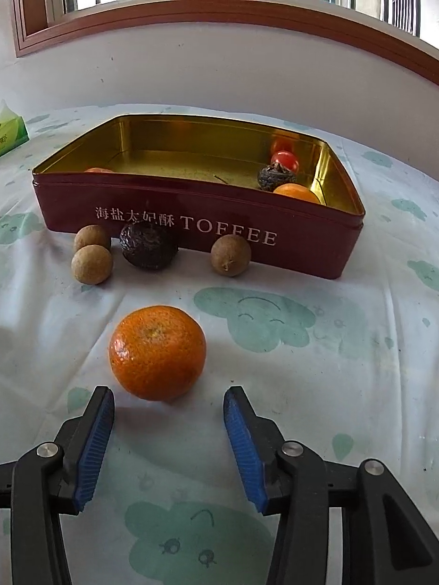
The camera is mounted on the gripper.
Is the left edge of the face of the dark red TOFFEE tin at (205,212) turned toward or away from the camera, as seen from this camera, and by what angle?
away by 12 degrees
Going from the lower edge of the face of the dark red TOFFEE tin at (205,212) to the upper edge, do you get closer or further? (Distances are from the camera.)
closer
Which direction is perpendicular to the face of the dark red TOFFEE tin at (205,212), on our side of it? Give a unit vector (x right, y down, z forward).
(-0.17, 0.68, -0.71)
